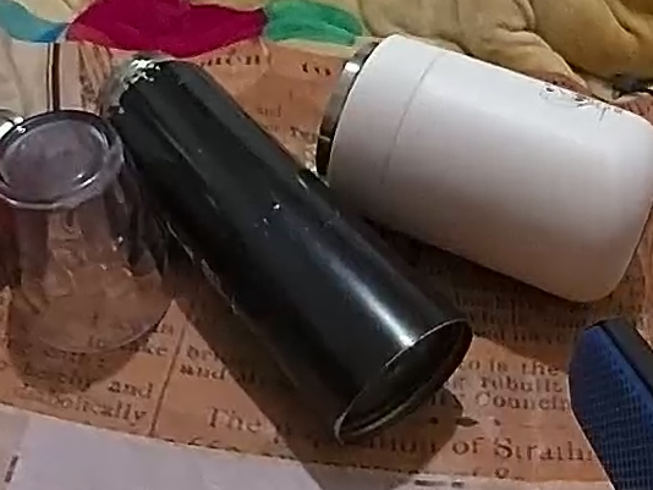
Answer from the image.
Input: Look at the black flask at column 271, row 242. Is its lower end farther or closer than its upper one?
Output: Closer
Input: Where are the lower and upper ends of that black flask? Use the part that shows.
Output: column 422, row 406 and column 122, row 74
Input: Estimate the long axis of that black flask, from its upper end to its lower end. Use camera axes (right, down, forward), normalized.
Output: (0.60, 0.62, -0.50)
